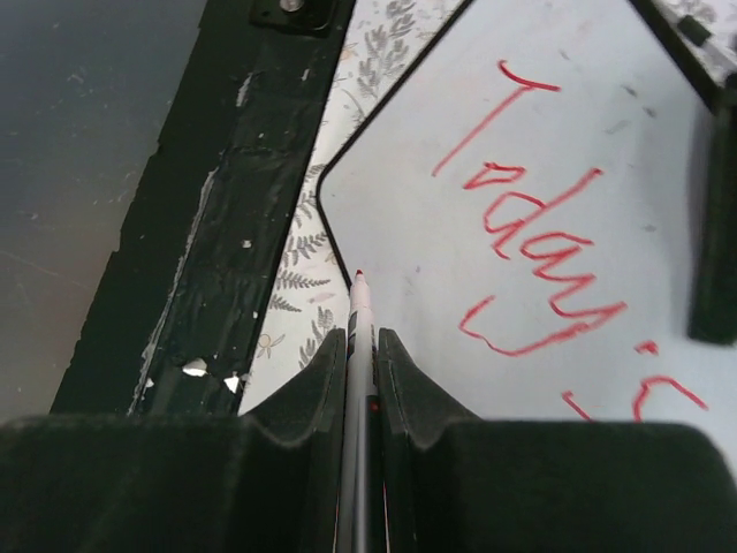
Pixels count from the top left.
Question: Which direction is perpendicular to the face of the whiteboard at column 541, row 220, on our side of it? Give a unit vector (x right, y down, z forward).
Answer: x=-0.73, y=0.01, z=-0.68

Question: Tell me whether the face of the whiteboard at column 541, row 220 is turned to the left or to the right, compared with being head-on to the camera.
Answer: To the left

